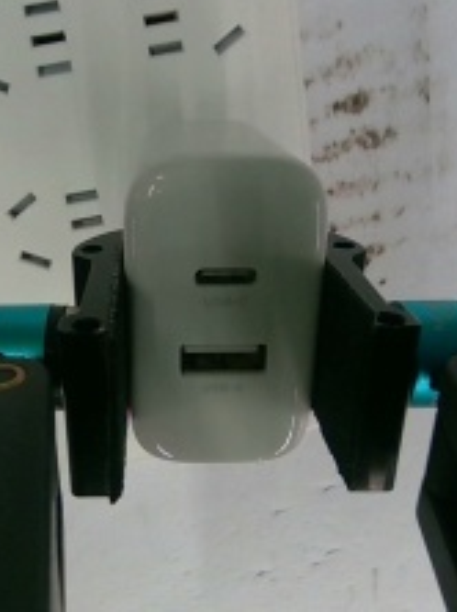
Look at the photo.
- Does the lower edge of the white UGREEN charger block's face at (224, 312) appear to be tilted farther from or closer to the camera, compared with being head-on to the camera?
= Farther.
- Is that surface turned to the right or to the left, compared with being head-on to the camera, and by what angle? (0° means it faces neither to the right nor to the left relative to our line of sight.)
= 6 deg right.
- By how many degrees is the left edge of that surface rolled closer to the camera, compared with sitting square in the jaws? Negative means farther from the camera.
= -1
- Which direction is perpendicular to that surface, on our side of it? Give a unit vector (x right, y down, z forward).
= x=0.11, y=0.32, z=-0.94
